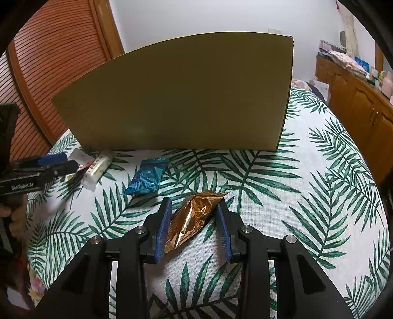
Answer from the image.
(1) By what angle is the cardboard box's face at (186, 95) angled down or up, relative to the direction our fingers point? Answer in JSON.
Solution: {"direction": "down", "degrees": 38}
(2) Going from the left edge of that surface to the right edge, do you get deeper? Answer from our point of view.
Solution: no
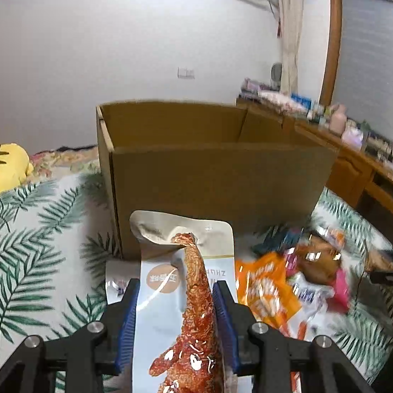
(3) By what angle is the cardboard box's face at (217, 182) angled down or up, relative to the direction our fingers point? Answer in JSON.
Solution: {"direction": "down", "degrees": 30}
